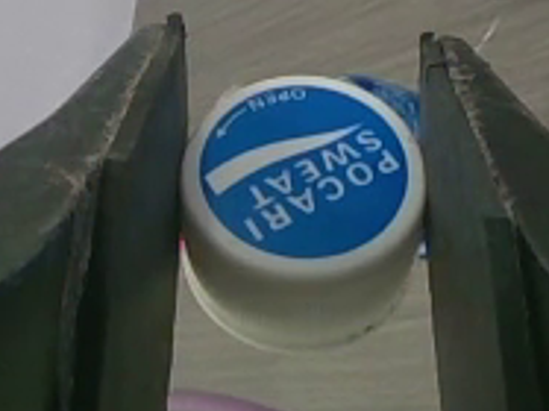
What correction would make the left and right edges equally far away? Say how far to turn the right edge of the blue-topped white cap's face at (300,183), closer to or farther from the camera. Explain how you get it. Normal (right, down, forward): [0.04, -0.54, -0.84]
Result: turn it closer to the camera by 4°
